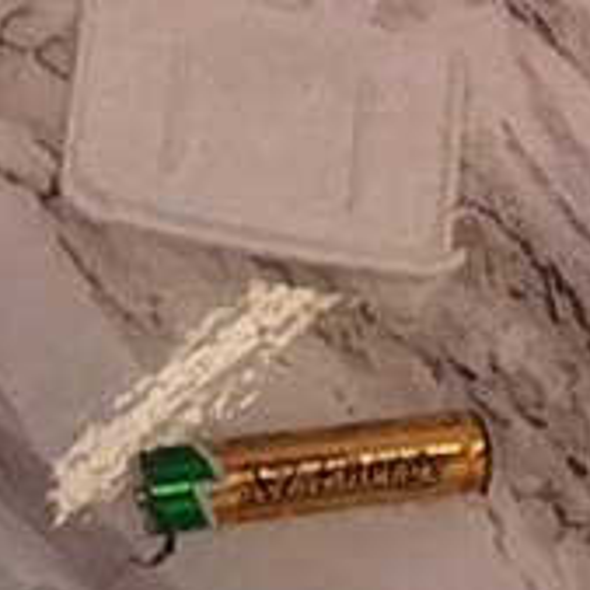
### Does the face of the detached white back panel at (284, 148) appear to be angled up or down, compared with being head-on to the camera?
up

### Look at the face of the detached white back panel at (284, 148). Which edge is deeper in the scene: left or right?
right

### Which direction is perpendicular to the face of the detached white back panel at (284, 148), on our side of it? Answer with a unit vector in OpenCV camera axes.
x=0.26, y=-0.20, z=-0.95

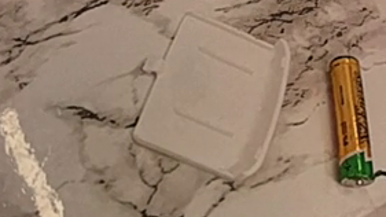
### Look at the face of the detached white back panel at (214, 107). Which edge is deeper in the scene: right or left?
right

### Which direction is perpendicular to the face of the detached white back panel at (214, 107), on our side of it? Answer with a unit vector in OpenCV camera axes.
x=0.23, y=-0.44, z=-0.87

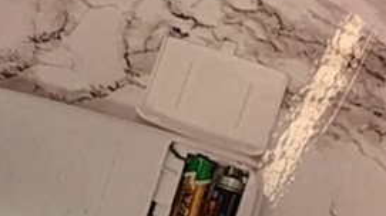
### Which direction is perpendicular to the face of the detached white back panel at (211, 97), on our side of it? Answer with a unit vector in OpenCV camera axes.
x=-0.09, y=-0.23, z=-0.97

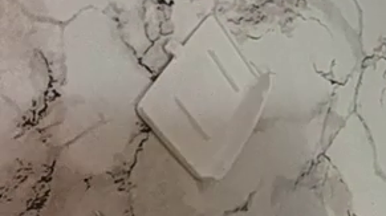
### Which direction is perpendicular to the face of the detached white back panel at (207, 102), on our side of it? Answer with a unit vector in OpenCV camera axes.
x=0.64, y=-0.17, z=-0.75

